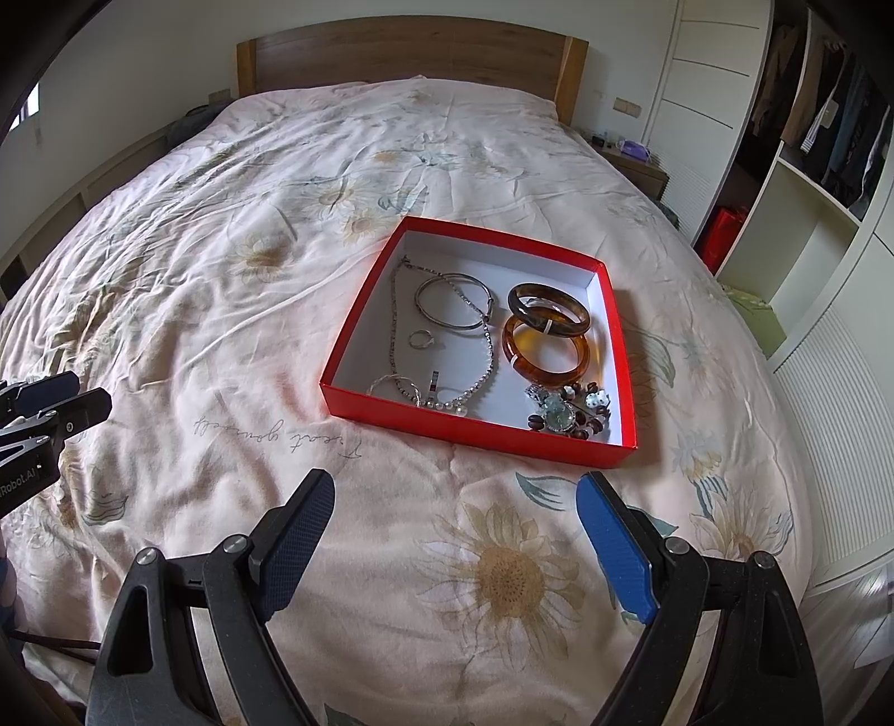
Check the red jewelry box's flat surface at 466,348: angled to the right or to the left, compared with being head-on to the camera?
right
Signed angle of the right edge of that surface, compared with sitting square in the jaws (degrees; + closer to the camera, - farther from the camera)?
-6
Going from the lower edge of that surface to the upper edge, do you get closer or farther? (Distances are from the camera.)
farther
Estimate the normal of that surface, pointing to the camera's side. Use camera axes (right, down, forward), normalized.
x=0.08, y=-0.60, z=-0.80
